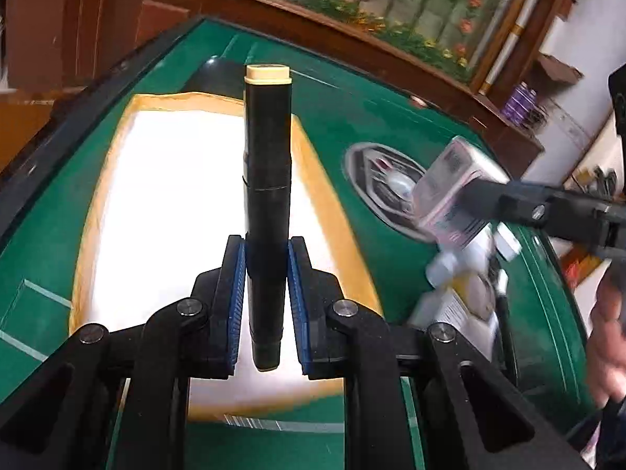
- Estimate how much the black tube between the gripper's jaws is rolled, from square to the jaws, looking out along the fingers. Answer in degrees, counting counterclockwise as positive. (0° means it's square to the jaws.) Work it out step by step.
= Ends: lower column 267, row 371; upper column 268, row 64
Axis, upper to lower (right, down, forward): [-0.08, 0.79, 0.61]
Fingers: [-0.15, -0.47, 0.87]
Result: 1
